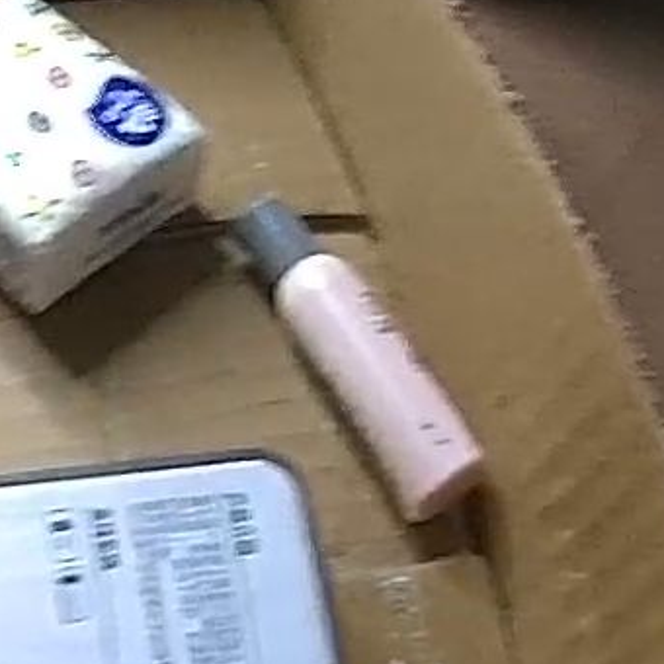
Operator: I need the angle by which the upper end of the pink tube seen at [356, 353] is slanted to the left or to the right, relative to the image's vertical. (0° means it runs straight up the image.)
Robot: to the left by 32 degrees
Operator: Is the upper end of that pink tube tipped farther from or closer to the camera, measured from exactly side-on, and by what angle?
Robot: farther from the camera by 24 degrees
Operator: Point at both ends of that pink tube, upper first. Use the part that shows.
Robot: [252, 200] and [448, 513]
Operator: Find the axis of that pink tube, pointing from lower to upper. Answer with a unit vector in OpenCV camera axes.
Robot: (-0.52, -0.75, 0.41)
